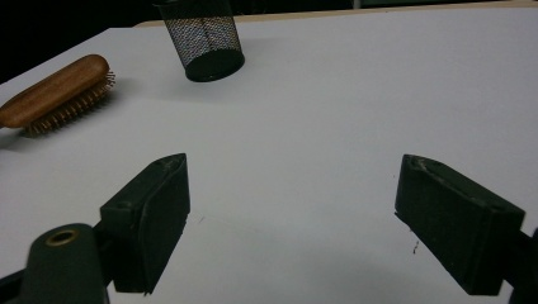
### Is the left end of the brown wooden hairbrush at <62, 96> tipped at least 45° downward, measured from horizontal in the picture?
No.

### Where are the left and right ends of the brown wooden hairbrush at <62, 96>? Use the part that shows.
<8, 132> and <109, 64>

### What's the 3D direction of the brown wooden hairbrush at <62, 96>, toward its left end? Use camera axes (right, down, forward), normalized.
x=-0.71, y=0.66, z=-0.25

